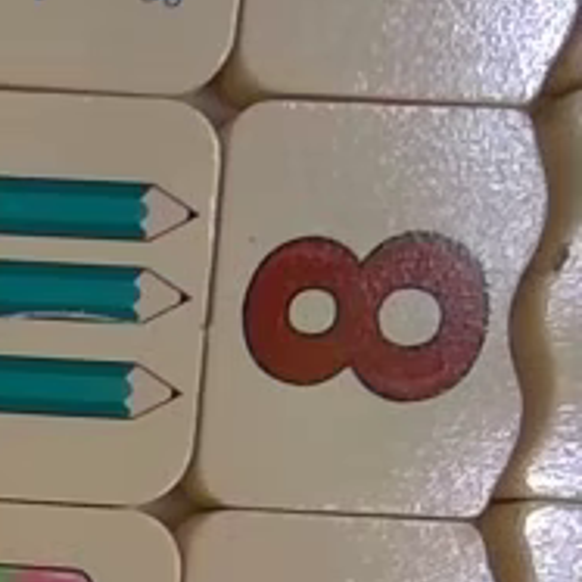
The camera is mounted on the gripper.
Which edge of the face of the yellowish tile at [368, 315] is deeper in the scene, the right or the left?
the right edge
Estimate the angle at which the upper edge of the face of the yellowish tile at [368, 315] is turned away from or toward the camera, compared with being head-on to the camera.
11° away from the camera
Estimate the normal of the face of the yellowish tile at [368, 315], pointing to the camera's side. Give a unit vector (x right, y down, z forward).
(0.46, -0.19, -0.87)
